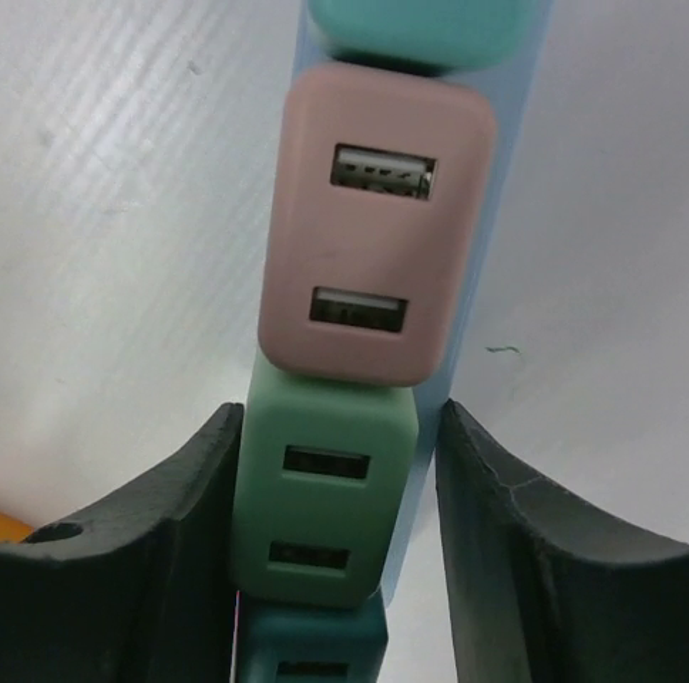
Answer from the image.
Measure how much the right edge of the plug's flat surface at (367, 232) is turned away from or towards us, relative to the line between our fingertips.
2° away from us

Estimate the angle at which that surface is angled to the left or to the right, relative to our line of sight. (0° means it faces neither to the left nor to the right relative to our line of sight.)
4° to the right

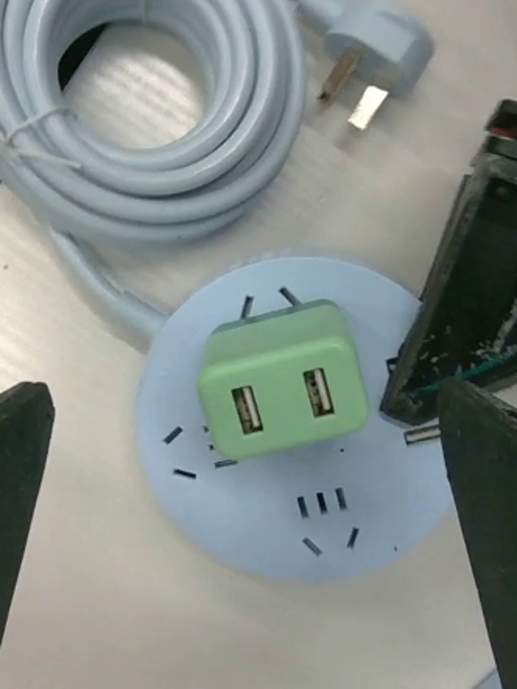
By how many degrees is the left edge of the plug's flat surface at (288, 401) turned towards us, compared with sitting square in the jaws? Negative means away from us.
-2

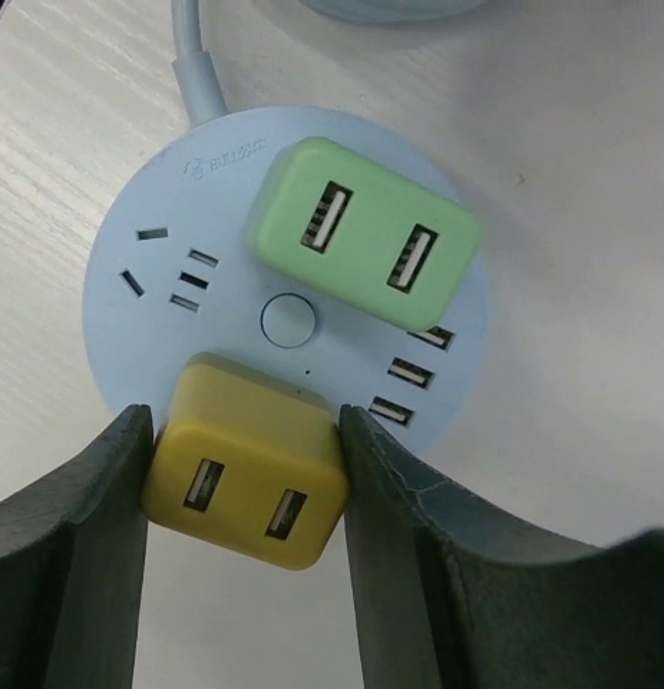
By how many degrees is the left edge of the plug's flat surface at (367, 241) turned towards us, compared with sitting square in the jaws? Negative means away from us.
0

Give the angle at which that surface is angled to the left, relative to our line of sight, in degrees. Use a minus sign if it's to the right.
-10

